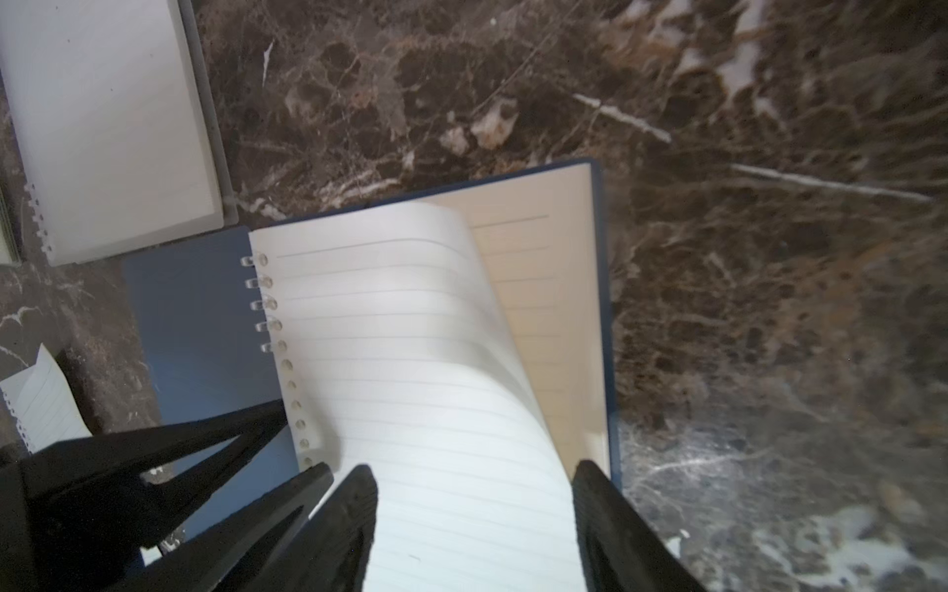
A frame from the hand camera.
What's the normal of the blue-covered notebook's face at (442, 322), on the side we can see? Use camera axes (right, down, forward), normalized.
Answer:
x=-0.34, y=0.19, z=-0.92
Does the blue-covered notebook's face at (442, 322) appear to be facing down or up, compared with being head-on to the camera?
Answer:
down
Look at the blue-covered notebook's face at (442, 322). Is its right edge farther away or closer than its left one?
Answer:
closer
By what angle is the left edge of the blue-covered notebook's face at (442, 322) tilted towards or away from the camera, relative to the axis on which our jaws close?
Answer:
away by 20 degrees
